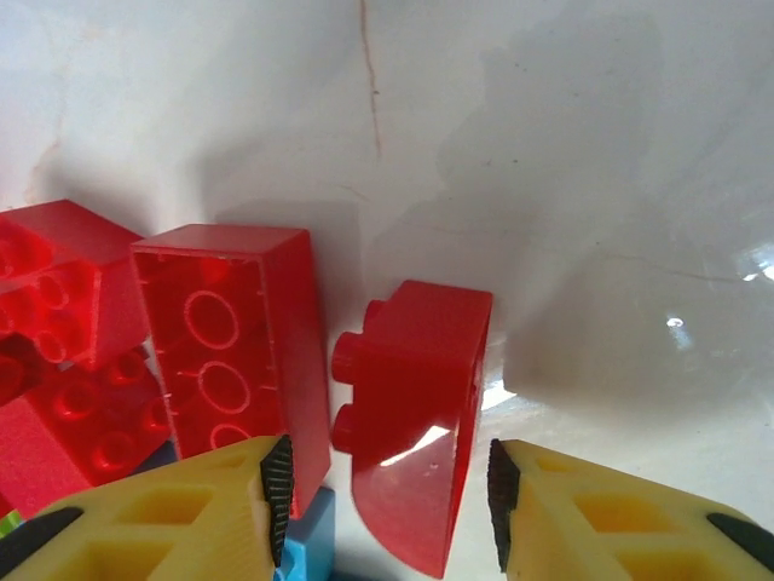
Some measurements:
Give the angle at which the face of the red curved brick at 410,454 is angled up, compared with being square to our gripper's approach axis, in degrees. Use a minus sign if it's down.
3

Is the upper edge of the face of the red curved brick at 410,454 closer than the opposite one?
yes

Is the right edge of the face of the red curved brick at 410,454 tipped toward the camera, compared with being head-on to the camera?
yes

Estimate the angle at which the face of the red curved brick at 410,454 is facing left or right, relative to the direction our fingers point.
21° left

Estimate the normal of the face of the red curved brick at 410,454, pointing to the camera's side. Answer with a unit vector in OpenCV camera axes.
(-0.36, 0.37, -0.86)

